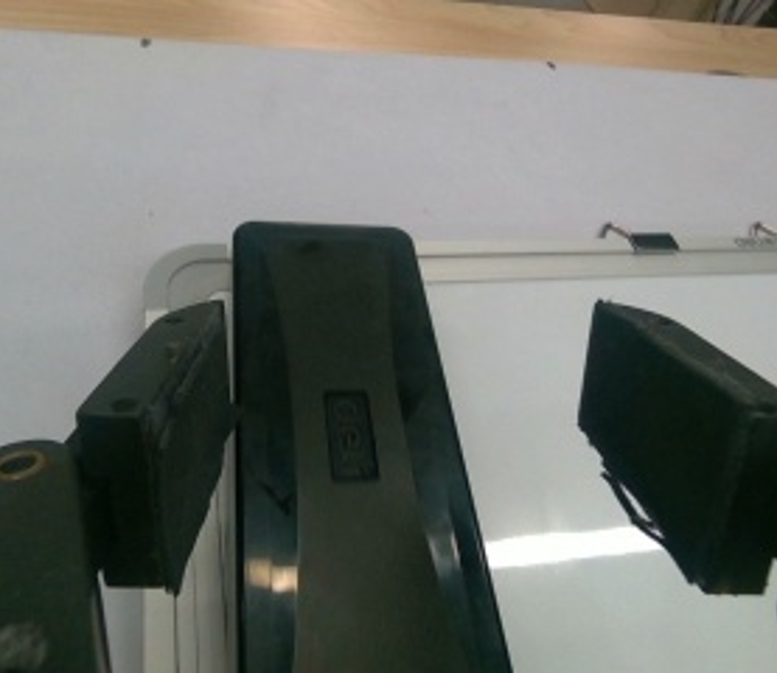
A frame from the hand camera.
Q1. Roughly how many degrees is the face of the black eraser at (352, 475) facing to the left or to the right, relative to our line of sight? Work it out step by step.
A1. Normal (right, down, forward): x=0.20, y=-0.58, z=-0.79
Result: 10 degrees right

